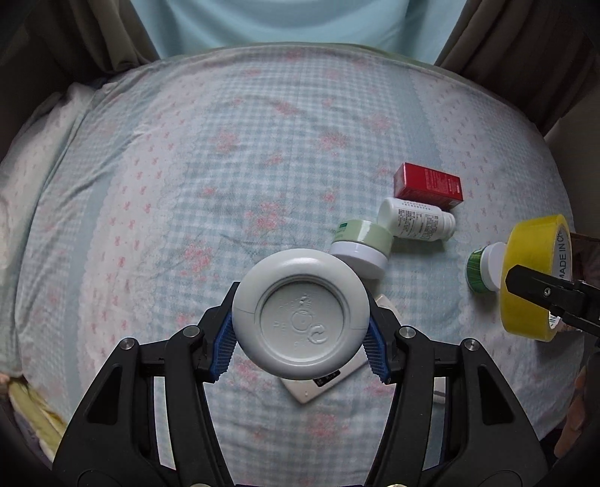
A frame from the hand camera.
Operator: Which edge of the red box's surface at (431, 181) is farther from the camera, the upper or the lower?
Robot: The upper edge.
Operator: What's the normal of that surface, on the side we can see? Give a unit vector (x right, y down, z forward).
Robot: [0.00, -0.21, -0.98]
